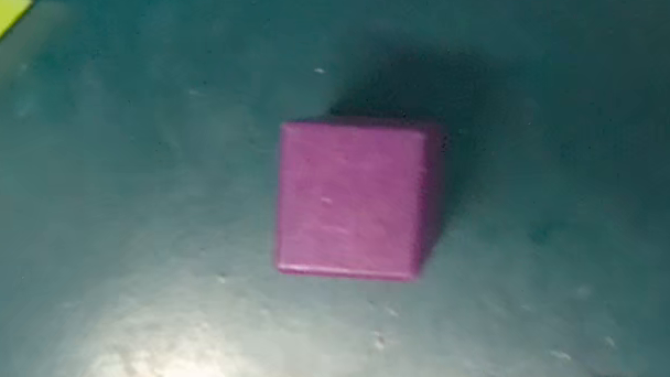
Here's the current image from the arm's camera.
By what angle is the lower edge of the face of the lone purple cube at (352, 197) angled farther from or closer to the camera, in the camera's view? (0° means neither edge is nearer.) farther from the camera by 6 degrees
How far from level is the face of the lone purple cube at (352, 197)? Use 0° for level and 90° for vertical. 1 degree
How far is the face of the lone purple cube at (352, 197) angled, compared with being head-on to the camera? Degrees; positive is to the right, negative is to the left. -12
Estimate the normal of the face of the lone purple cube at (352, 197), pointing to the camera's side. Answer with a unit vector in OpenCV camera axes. x=-0.23, y=0.09, z=-0.97
